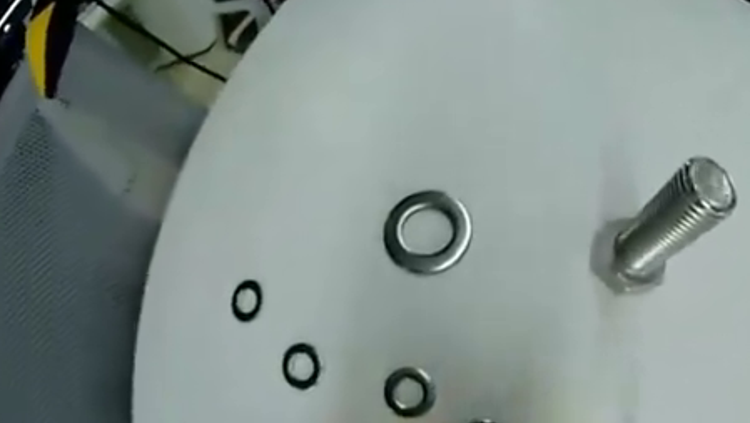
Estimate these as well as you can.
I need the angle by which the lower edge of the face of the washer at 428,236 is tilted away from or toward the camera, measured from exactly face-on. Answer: 22° toward.
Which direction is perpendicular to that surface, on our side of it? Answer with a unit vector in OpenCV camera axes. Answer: x=-0.25, y=-0.44, z=-0.86
